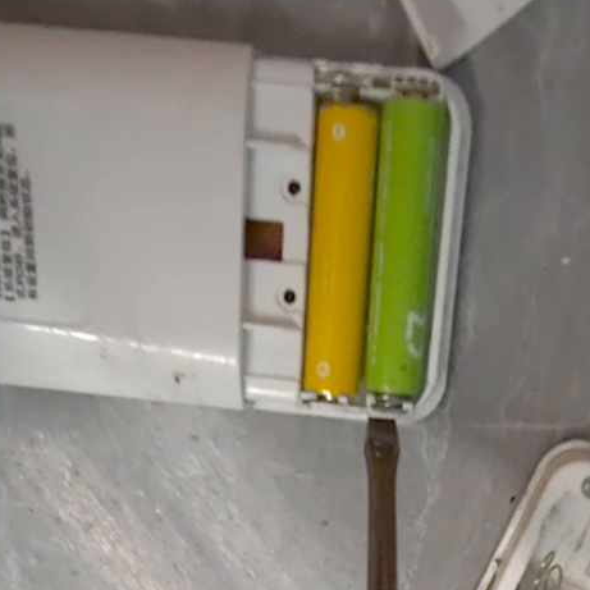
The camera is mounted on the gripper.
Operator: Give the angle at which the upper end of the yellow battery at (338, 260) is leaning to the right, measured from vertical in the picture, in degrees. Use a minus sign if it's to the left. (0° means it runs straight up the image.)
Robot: 3
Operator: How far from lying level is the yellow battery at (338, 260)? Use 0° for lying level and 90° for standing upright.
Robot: 2 degrees
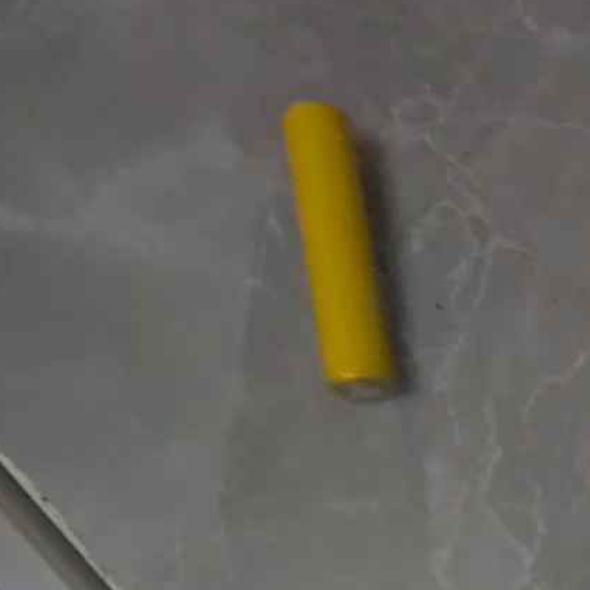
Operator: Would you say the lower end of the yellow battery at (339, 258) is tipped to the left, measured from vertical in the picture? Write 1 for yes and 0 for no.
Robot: 0
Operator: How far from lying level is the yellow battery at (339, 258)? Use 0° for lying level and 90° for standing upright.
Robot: 2 degrees
